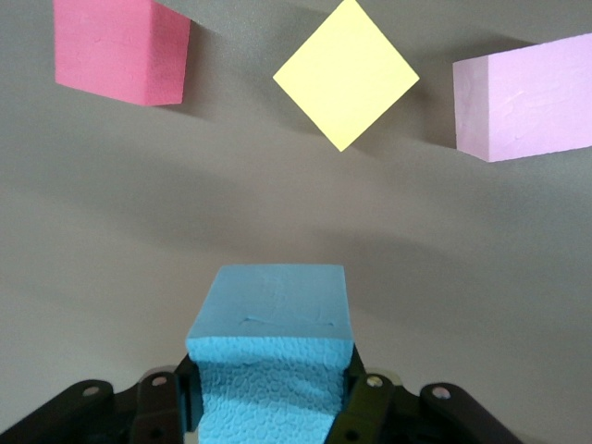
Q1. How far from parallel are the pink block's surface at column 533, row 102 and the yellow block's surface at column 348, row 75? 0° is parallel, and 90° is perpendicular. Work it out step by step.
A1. Normal (right, down, forward): [-0.09, 0.34, -0.94]
Other normal: [-0.08, 0.35, -0.94]
Result: 1°

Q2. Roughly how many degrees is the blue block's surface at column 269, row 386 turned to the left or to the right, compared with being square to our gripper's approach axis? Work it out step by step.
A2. Normal (right, down, forward): [-0.07, 0.24, -0.97]
Fingers: [0.01, -0.08, 1.00]
Result: 4° to the left

